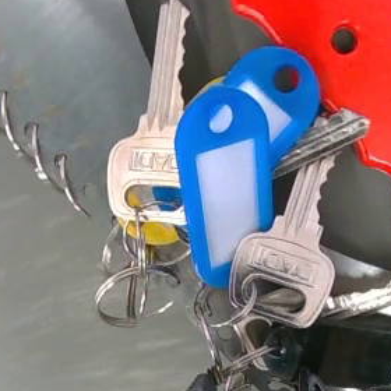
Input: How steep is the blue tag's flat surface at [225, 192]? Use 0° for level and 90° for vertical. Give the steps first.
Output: Normal (right, down, forward): [0.13, 0.22, -0.97]
Up: [-0.30, 0.15, -0.94]
Result: 26 deg.
